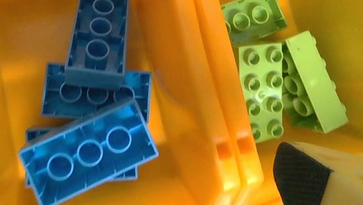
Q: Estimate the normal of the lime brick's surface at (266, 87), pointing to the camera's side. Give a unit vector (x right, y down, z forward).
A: x=0.38, y=0.22, z=-0.90
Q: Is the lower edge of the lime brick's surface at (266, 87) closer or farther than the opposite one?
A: farther
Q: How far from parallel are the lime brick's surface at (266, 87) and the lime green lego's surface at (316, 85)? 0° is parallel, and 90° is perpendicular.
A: 13°
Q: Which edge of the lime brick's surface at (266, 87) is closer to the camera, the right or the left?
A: left
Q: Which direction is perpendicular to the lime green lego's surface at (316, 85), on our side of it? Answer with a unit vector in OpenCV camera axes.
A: x=0.29, y=0.04, z=-0.96
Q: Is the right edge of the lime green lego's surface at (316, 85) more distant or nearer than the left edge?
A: more distant
